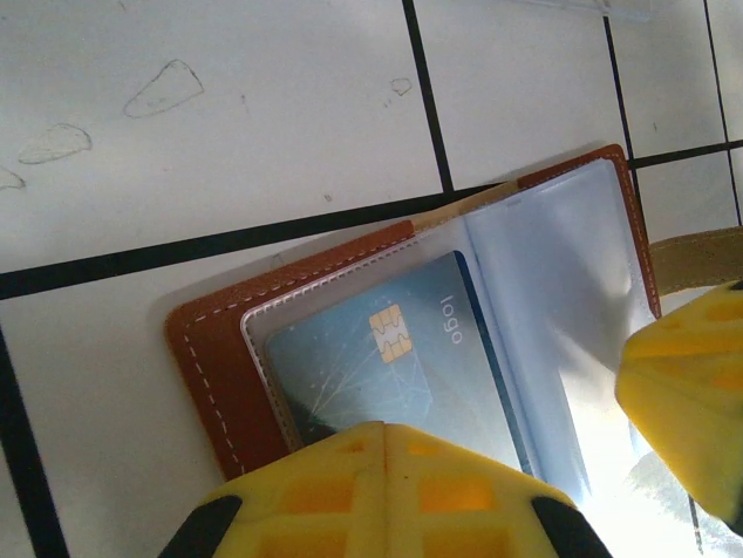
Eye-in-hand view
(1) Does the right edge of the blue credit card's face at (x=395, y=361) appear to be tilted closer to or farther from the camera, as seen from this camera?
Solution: Farther.
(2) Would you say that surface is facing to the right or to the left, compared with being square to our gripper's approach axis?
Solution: Right.
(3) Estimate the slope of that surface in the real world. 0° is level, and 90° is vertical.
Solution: 3°.
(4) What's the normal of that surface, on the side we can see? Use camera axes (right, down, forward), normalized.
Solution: [0.50, -0.06, -0.86]
